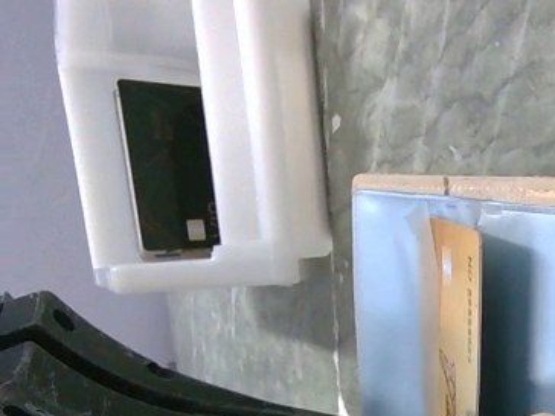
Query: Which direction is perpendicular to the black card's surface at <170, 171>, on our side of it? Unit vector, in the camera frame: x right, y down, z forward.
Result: (0.25, -0.06, -0.97)
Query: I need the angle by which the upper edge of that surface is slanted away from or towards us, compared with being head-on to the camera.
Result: 6 deg away
